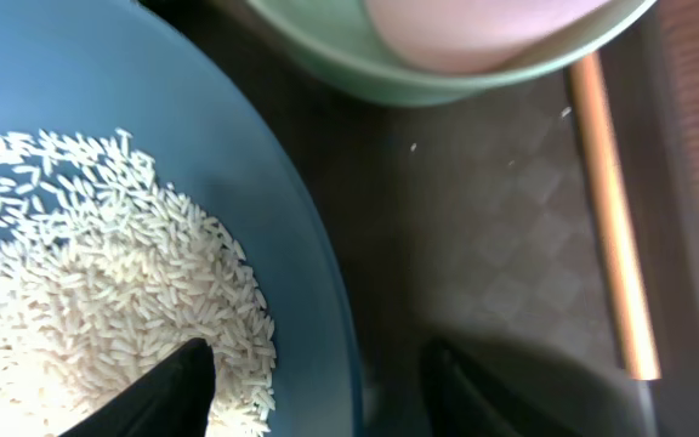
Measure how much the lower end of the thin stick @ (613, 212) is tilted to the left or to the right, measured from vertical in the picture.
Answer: 11° right
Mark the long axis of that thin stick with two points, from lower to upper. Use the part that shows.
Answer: (645, 380) and (582, 56)
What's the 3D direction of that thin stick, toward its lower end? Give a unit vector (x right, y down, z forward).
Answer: [0.17, 0.98, -0.01]
